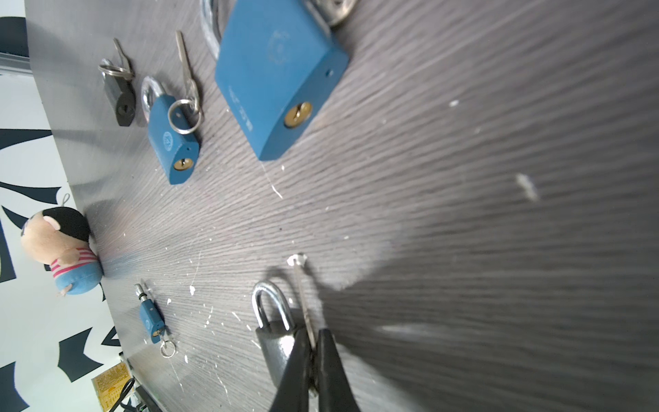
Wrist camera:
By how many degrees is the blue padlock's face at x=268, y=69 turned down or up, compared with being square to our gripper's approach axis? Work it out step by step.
Normal (right, down, forward): x=-0.57, y=0.19, z=-0.80
Fingers: x=-0.07, y=-0.44, z=0.89
Result: 12° up
